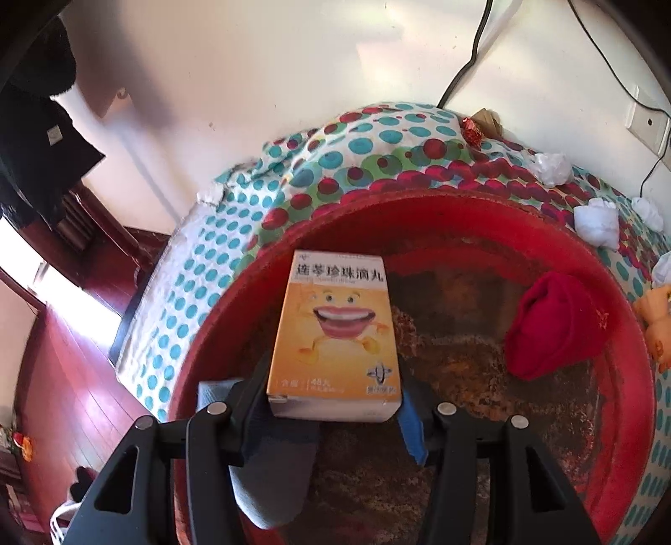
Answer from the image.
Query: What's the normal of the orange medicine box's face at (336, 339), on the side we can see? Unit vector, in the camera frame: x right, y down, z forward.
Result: x=0.05, y=-0.70, z=-0.71
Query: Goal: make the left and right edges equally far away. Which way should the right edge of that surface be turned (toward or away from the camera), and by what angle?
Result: turn it toward the camera by 4 degrees
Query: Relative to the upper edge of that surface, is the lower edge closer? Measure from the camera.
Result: yes
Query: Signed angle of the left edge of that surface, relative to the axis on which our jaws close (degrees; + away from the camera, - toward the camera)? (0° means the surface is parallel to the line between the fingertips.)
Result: -1
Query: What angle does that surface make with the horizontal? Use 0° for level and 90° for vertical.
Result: 15 degrees
